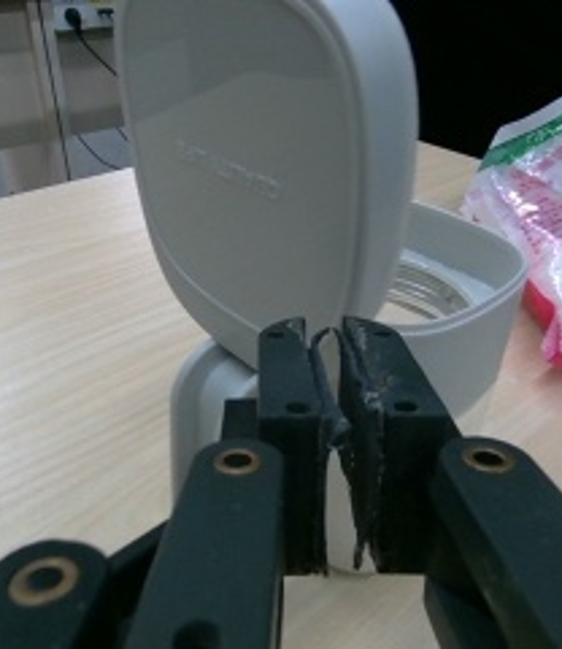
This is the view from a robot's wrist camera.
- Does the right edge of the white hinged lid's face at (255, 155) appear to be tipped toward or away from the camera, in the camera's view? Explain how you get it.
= Normal (right, down, forward): (-0.72, 0.41, -0.56)
Result: Toward the camera.
